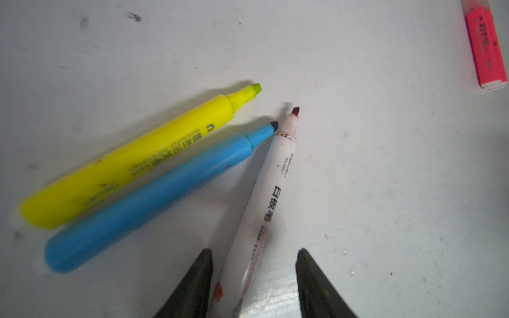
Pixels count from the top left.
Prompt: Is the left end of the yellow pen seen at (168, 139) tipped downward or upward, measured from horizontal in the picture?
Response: down

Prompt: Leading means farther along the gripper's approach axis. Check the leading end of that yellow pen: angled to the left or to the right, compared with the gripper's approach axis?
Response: right

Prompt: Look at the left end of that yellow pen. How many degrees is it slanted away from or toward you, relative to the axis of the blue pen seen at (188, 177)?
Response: 0 degrees

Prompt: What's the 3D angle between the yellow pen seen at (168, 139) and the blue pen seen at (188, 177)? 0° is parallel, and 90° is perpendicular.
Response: 3 degrees

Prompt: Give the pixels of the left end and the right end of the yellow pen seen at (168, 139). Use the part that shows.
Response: (25, 221) and (260, 86)

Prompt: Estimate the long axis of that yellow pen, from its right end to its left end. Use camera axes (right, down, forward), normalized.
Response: x=-0.78, y=0.54, z=-0.33

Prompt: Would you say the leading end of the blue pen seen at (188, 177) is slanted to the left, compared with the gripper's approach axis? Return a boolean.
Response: false

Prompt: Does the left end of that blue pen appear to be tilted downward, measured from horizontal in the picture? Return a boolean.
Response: true

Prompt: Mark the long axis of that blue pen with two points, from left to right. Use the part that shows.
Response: (46, 262) and (277, 123)

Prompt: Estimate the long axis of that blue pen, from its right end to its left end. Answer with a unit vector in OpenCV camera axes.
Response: x=-0.80, y=0.49, z=-0.34

